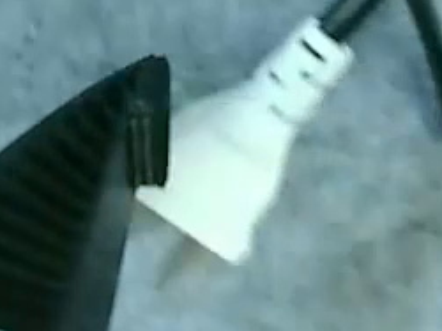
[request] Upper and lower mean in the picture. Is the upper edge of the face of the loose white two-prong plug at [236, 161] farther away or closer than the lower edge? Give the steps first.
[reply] Normal (right, down, forward): [0.06, 0.44, -0.90]
Result: Closer.
